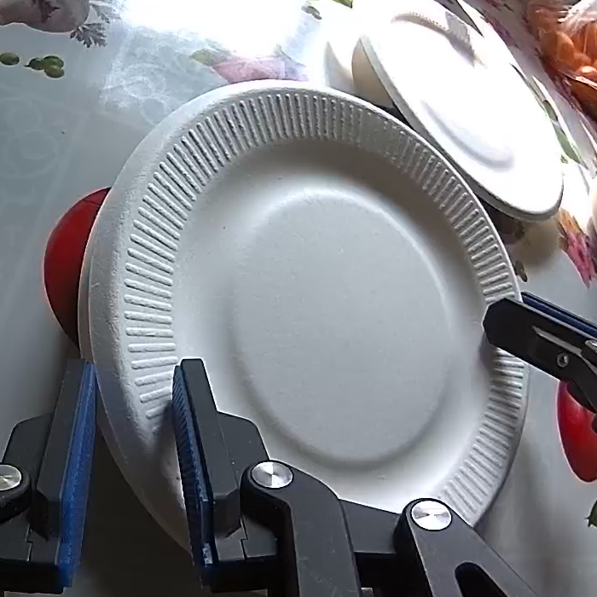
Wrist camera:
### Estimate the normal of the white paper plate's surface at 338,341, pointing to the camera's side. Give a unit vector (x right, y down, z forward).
(0.54, -0.30, -0.78)

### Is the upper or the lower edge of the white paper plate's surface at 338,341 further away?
Upper.

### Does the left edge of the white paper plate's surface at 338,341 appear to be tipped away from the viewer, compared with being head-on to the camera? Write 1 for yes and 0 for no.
0

